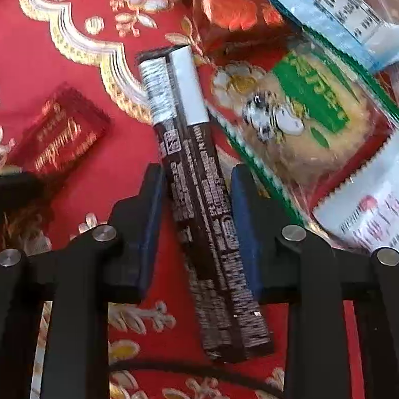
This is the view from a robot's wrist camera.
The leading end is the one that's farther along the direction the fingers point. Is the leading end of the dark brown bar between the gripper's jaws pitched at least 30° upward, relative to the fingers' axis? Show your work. Ends: upper (159, 49); lower (244, 360)
Axis, lower to upper (right, down, forward): x=-0.26, y=-0.95, z=0.15
Fingers: x=-0.01, y=-0.54, z=0.84
Result: yes
